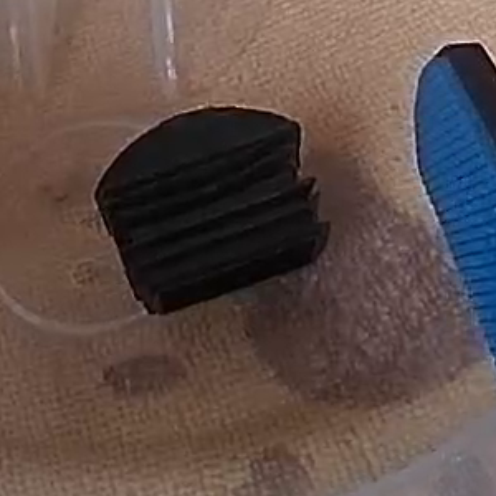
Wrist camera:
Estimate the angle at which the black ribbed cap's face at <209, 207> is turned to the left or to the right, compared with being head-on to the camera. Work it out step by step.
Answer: Normal (right, down, forward): [0.12, 0.13, -0.98]
Result: right by 5 degrees
